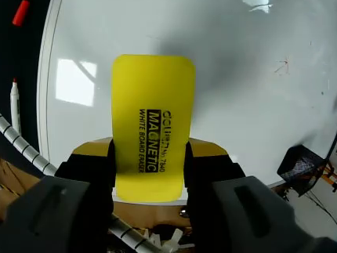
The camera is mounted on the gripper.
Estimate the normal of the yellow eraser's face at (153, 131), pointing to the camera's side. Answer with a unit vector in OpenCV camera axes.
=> [0.15, 0.32, -0.94]
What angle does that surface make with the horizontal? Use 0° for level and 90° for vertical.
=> 8°
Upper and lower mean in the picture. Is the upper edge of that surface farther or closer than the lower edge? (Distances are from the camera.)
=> closer
